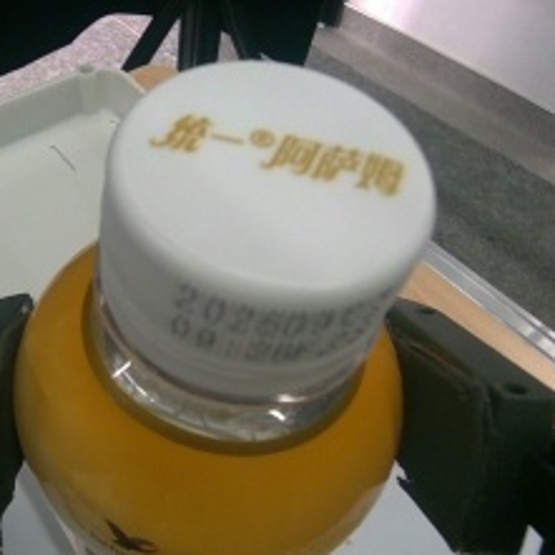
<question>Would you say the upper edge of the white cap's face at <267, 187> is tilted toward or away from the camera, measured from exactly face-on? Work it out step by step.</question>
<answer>Normal (right, down, forward): x=0.24, y=-0.54, z=-0.80
Result: Away</answer>
